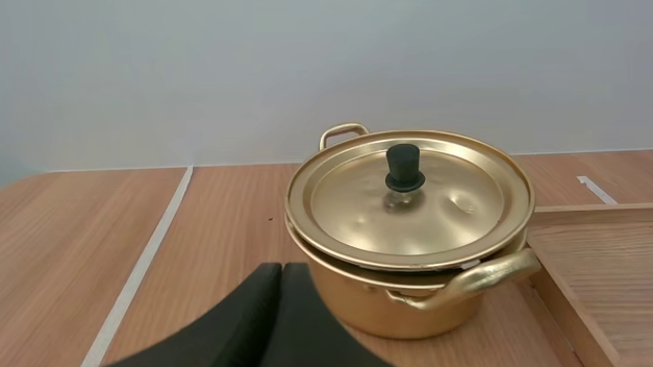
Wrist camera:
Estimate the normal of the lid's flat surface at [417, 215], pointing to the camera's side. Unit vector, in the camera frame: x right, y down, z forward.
(-0.13, -0.83, -0.55)
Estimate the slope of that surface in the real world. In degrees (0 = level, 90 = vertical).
6 deg.
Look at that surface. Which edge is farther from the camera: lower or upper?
Upper.
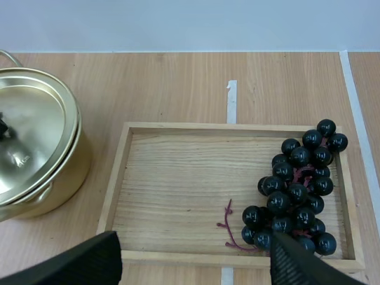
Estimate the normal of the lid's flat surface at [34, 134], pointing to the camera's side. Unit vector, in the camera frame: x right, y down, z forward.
(-0.11, -0.54, -0.83)
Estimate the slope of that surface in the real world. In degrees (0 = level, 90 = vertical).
3 deg.
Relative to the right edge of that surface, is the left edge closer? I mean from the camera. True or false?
False.
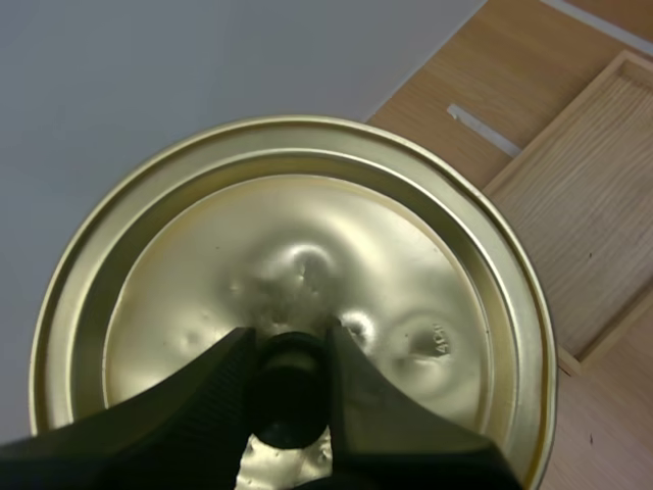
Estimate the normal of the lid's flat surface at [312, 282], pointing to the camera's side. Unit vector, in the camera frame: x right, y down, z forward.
(-0.01, 0.06, -1.00)
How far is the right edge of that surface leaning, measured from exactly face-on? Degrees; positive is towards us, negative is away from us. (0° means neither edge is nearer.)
3
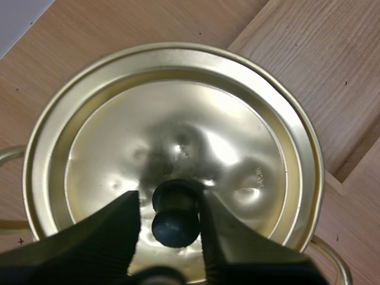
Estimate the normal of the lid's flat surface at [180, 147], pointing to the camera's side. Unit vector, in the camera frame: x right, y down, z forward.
(0.03, 0.16, -0.99)
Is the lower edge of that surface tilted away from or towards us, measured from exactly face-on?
Away.
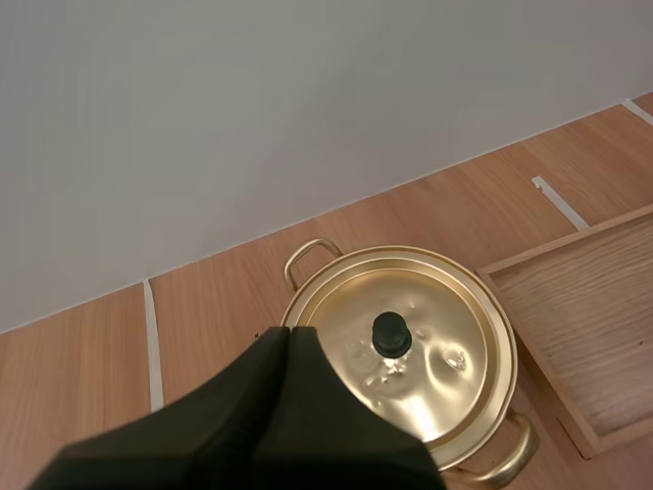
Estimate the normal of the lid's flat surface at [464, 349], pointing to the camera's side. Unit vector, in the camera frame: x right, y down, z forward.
(-0.16, -0.58, -0.80)
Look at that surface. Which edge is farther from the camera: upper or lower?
Upper.
